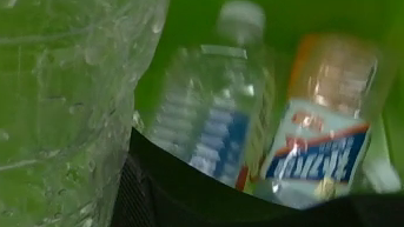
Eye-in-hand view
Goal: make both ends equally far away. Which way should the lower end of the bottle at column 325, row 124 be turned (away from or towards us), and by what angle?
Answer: turn it away from us by 22°
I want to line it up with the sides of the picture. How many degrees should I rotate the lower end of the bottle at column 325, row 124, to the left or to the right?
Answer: turn it right by 17°
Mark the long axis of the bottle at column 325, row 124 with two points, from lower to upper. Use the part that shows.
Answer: column 298, row 211 and column 352, row 36
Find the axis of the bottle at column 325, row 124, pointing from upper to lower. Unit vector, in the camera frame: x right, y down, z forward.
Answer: [-0.34, 0.89, -0.31]
